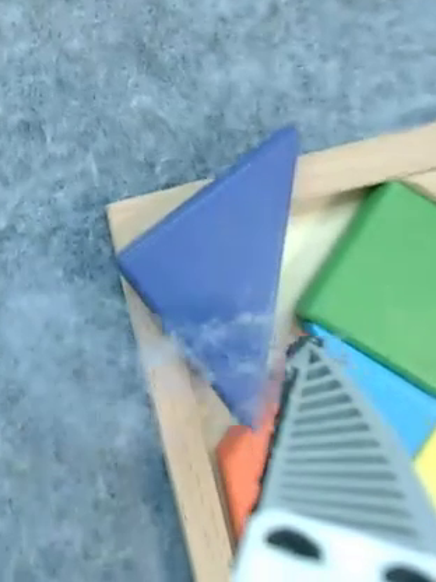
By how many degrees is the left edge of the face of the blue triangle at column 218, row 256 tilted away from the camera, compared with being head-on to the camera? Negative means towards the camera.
-12
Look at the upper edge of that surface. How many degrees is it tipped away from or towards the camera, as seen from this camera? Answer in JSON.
{"direction": "towards", "degrees": 5}
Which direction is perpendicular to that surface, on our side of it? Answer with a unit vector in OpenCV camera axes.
x=0.21, y=0.14, z=-0.97
